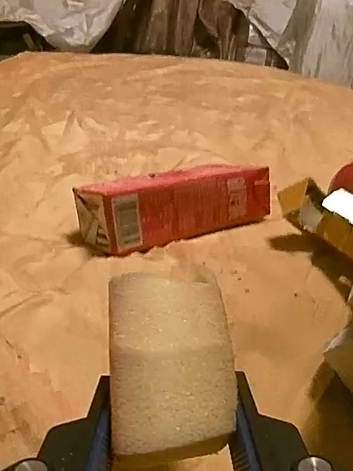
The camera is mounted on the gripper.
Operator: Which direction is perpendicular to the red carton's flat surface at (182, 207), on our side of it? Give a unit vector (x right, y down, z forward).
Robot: (0.49, 0.17, -0.85)
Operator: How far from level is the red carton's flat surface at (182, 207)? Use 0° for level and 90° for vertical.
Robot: 71°
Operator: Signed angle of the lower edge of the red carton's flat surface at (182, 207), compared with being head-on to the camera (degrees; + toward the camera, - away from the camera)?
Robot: -8
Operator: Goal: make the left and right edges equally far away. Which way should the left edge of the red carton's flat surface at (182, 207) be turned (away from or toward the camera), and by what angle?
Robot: Turn it away from the camera by 30°
